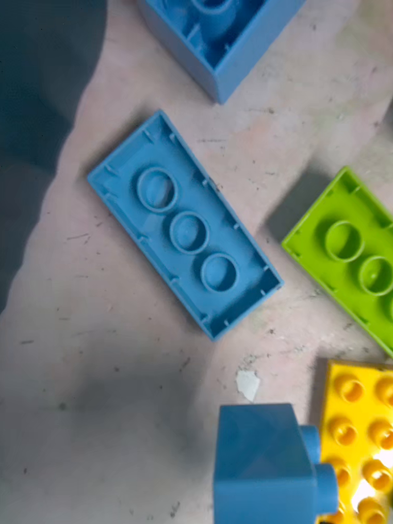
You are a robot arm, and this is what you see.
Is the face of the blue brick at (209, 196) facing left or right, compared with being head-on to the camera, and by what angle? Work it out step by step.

Normal (right, down, forward): x=-0.18, y=-0.01, z=-0.98
Result: 8° left

